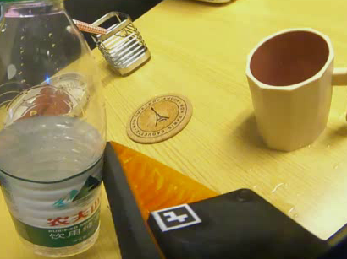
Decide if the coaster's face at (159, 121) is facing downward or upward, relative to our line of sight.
up
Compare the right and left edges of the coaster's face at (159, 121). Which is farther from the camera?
left
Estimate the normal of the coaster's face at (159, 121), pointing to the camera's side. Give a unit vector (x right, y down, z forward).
[-0.29, -0.63, -0.73]
